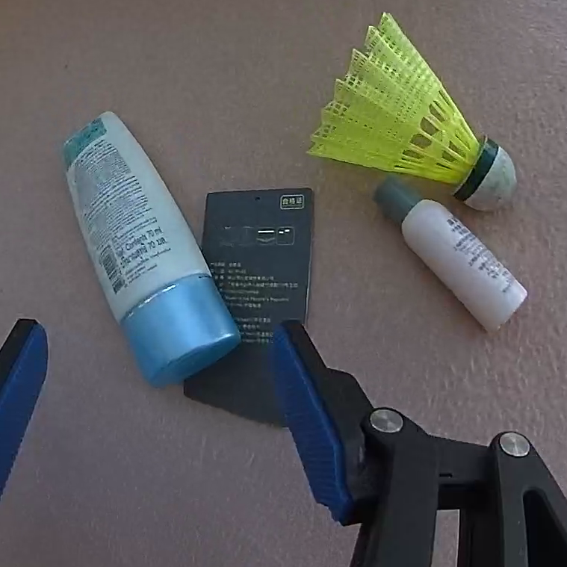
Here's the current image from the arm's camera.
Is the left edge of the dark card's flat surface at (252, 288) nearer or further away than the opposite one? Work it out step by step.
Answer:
Normal (right, down, forward): (-0.25, -0.20, -0.95)
Result: further away
